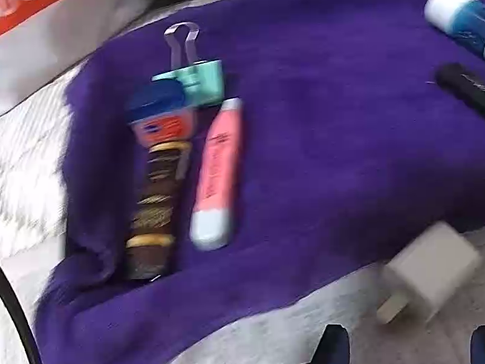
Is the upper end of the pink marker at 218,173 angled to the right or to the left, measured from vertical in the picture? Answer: To the right.
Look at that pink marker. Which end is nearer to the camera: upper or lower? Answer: The lower end.
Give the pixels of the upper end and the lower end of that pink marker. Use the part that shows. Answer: 234,97 and 208,251
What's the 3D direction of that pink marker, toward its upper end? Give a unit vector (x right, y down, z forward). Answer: x=0.09, y=-0.80, z=0.59
